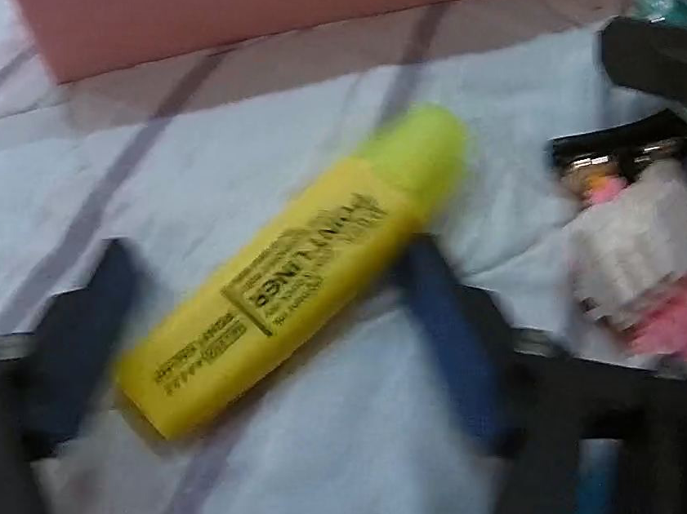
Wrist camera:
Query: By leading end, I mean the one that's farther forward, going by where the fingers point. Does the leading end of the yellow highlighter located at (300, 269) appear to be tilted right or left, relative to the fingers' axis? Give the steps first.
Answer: Ends: right (453, 115); left (137, 409)
Axis, left to right (right, down, forward): [0.67, -0.67, 0.33]
Fingers: [-0.15, -0.52, 0.84]
Result: right
